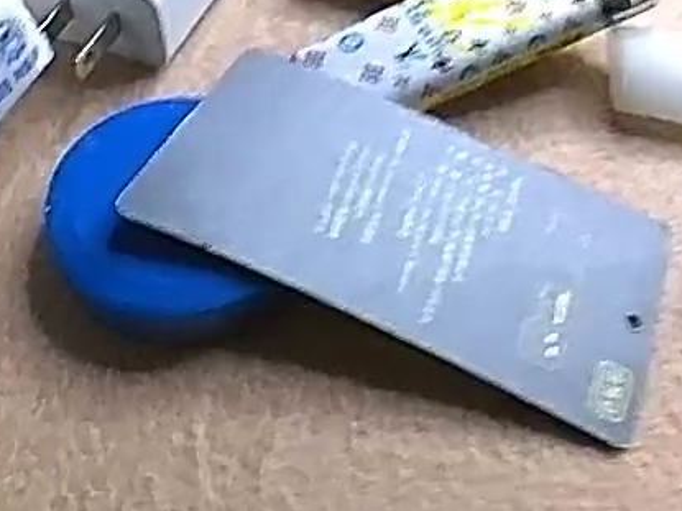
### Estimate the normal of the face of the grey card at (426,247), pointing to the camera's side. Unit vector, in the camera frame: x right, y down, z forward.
(0.22, -0.51, -0.83)

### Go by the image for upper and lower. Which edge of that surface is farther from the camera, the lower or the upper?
The upper edge.

